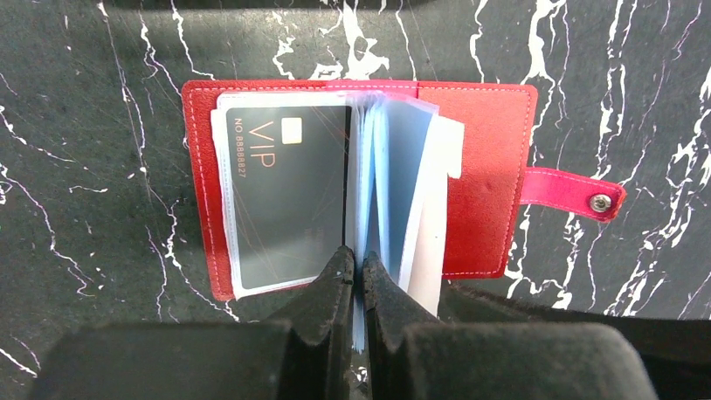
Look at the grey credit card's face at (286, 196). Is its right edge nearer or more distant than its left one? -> more distant
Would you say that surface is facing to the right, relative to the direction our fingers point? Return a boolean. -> true
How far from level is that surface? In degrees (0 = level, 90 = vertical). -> 3°
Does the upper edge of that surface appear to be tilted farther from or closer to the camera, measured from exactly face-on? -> closer
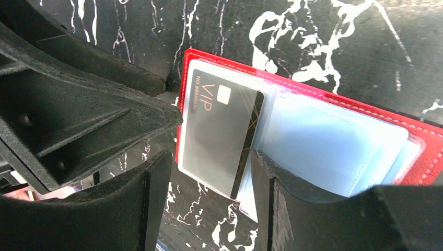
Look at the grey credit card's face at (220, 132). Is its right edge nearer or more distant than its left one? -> nearer
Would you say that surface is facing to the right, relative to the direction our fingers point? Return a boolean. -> false
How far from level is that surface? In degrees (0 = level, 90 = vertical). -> 2°
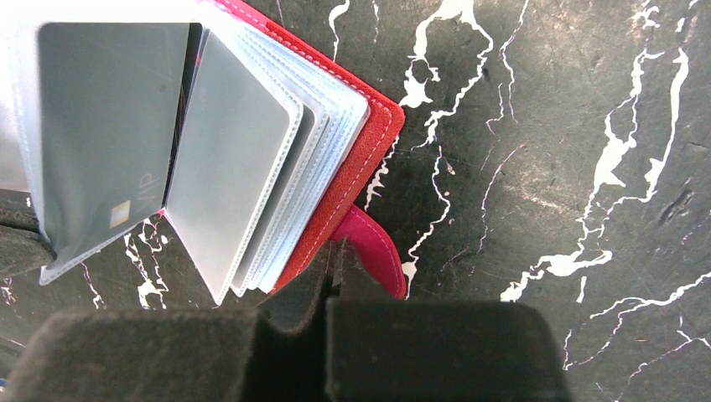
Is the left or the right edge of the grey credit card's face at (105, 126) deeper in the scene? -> right
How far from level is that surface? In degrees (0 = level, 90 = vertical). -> 89°
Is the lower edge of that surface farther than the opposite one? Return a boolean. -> true
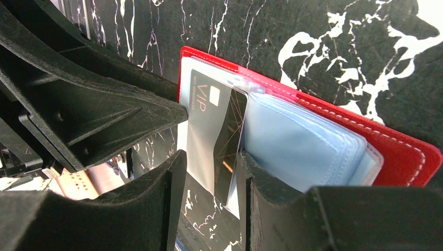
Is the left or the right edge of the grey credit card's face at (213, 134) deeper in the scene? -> left
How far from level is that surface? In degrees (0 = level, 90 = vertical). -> 1°
